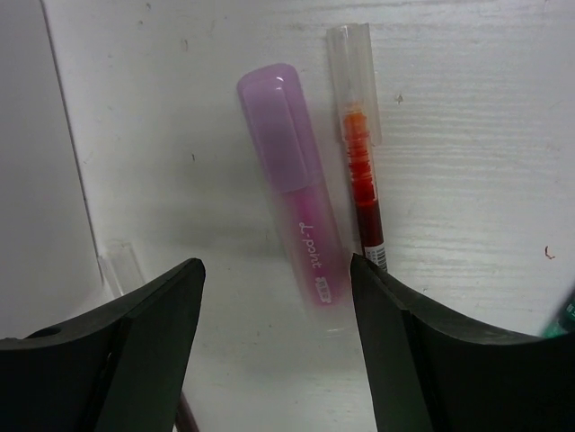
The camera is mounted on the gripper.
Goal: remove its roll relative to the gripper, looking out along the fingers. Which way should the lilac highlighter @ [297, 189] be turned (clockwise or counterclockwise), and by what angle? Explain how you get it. Ends: upper [262, 68]; lower [331, 306]
Axis, lower to upper (right, down, forward): [-0.28, -0.91, -0.31]
Fingers: [0.00, -0.76, 0.65]
Result: turn it clockwise by 18°
